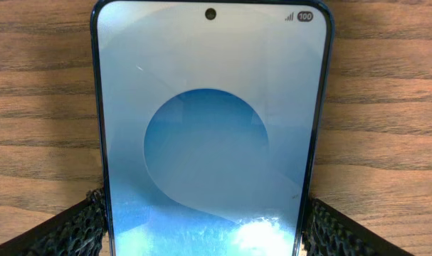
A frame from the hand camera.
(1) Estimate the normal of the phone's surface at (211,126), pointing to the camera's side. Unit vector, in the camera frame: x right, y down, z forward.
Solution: x=0.03, y=0.25, z=-0.97
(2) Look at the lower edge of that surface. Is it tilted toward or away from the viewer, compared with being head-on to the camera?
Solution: away
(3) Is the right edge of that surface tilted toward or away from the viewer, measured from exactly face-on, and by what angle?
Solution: 1° away
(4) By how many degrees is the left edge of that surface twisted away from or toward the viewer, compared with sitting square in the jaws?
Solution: 1° away
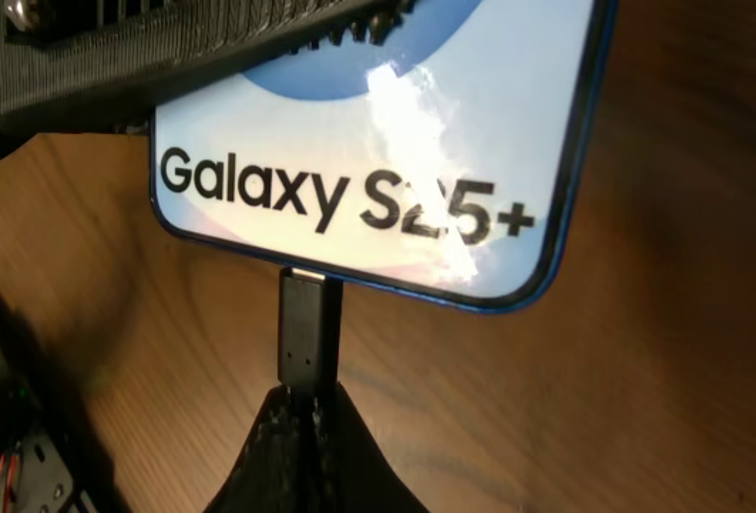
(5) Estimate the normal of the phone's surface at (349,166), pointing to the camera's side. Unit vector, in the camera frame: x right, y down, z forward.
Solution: x=-0.28, y=0.19, z=-0.94
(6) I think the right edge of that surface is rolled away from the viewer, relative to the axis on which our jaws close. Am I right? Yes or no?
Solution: no
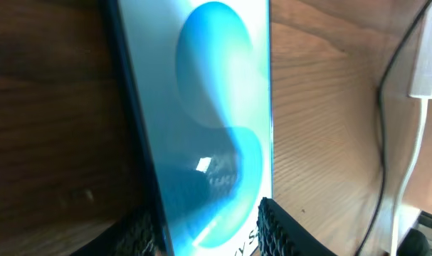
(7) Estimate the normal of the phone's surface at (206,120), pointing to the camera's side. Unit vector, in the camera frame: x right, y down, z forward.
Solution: x=0.64, y=0.16, z=-0.75
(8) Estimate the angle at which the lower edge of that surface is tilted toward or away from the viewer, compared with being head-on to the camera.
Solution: 10° away
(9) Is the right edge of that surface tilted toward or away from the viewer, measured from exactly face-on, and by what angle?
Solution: 38° away
